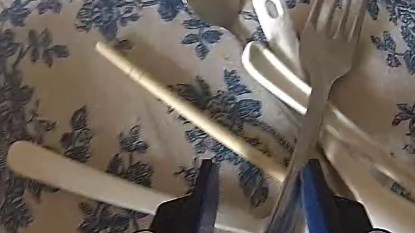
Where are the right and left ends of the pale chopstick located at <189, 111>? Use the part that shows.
<285, 176> and <96, 43>
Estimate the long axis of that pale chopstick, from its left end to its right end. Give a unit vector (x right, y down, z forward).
[0.80, 0.55, -0.24]
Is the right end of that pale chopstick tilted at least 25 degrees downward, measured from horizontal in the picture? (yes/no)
yes
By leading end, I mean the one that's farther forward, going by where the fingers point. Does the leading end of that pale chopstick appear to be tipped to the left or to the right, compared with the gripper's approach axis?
left
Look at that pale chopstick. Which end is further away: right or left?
left
